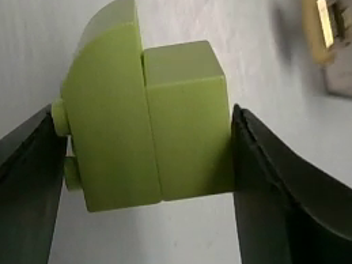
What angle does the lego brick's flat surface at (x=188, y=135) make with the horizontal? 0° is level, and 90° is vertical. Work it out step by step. Normal (right, down, forward): [0.09, 0.41, -0.91]
Up: [0.12, 0.11, -0.99]
Result: 18 deg.
